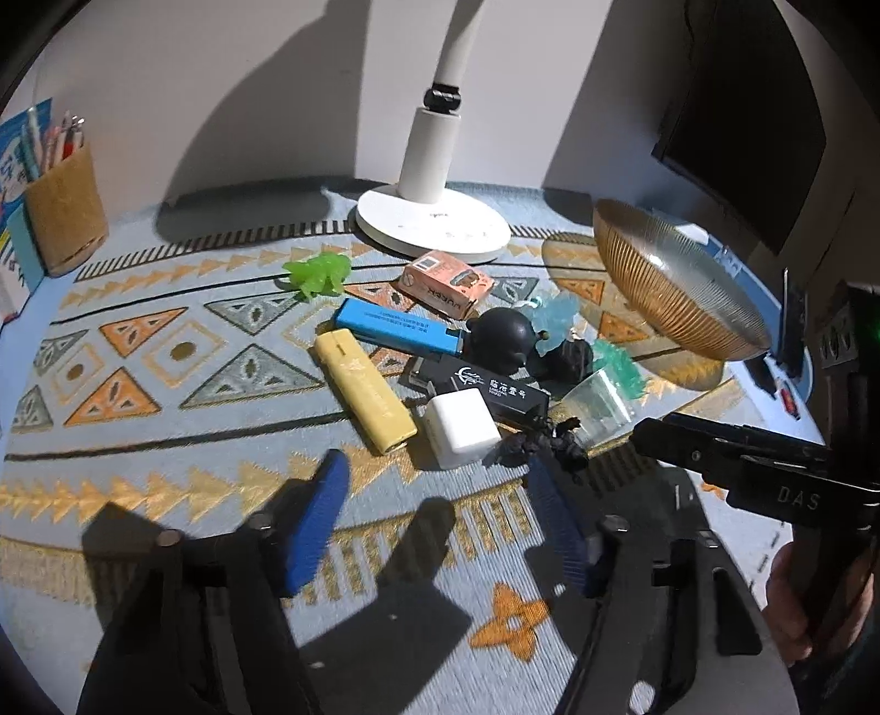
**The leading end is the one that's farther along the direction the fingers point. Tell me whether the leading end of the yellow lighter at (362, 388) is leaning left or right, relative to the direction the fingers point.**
left

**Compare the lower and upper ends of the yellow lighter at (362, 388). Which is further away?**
upper

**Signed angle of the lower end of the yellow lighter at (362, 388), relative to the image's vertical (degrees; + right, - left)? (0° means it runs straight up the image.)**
36

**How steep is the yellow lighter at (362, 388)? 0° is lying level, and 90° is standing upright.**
0 degrees

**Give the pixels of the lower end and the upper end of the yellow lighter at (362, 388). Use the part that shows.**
(403, 444) and (322, 332)

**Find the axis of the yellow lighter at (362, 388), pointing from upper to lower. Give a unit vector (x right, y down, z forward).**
x=0.62, y=0.67, z=-0.42

